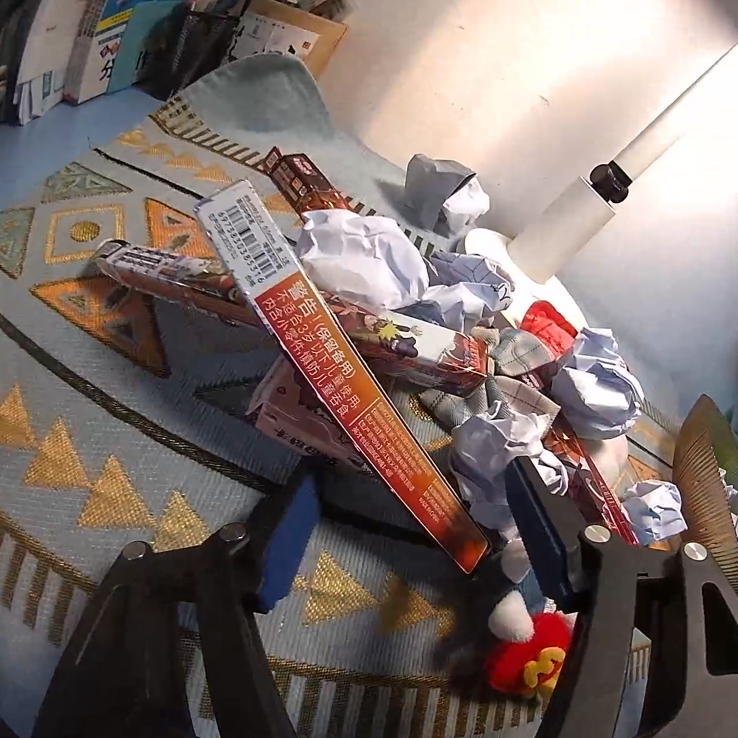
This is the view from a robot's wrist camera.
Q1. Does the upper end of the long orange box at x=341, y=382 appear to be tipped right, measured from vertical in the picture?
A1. No

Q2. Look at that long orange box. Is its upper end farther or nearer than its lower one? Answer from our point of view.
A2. Nearer

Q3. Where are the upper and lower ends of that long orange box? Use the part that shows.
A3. x=216, y=191 and x=482, y=563

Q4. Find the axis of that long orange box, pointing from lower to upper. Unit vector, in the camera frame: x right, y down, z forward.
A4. (-0.56, -0.81, -0.18)

